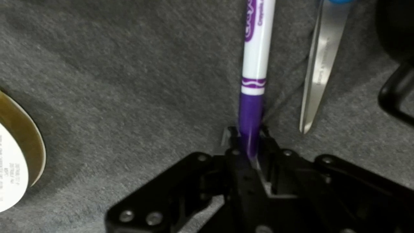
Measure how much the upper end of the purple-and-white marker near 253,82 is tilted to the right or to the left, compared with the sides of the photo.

5 degrees right

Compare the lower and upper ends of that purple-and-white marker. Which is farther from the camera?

Lower

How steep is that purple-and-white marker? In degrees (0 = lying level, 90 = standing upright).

2 degrees

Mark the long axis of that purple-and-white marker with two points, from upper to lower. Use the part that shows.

260,0 and 247,157

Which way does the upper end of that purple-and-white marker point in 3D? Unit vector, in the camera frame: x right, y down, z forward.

[0.01, -0.93, -0.38]

